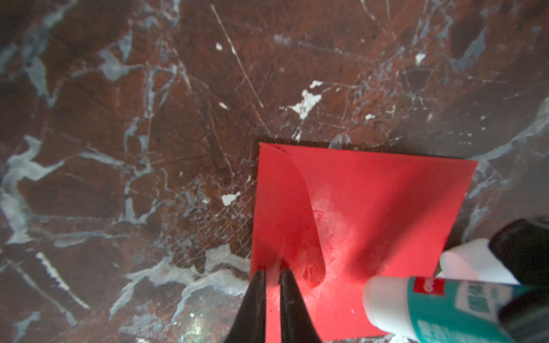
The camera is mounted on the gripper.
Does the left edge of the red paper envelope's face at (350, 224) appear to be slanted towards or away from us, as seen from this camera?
Towards us.
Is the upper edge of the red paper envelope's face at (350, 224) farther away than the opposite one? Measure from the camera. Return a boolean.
False
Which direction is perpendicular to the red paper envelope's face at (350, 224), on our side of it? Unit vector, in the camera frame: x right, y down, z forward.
[0.17, 0.27, -0.95]
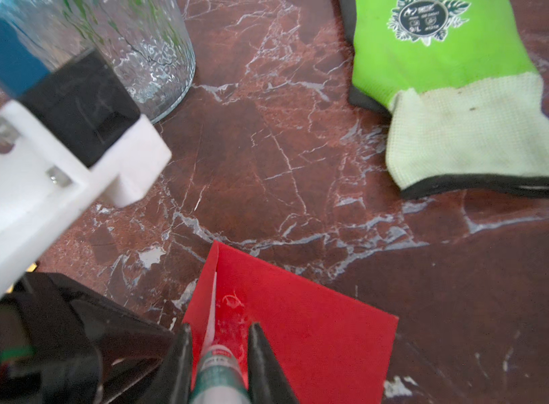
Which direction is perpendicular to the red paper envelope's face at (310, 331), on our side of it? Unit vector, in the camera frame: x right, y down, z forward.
[-0.09, -0.30, -0.95]
